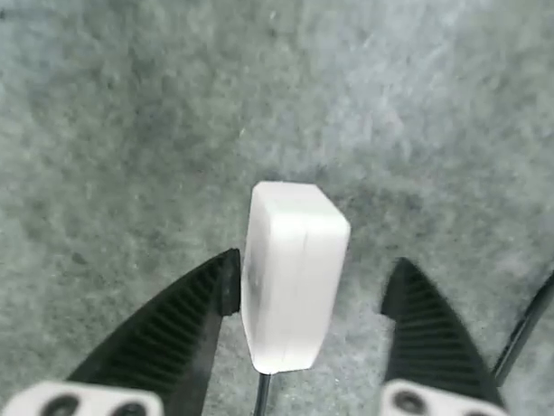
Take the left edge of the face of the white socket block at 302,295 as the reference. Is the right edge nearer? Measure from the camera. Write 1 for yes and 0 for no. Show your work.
Normal (right, down, forward): (0.16, 0.45, -0.88)
Result: 0
